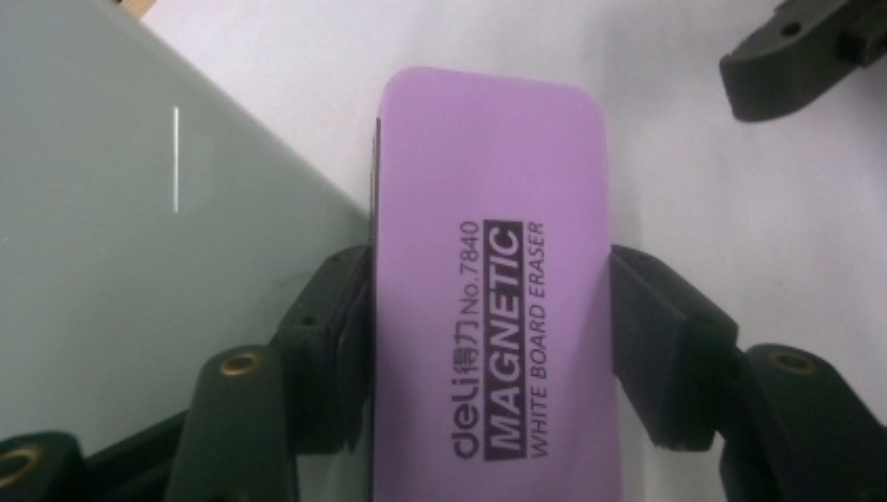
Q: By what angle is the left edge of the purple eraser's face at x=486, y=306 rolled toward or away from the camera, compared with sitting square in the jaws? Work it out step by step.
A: Normal (right, down, forward): x=0.20, y=-0.14, z=-0.97
Line between the fingertips: x=1.00, y=0.00, z=0.00
Result: 12 deg toward
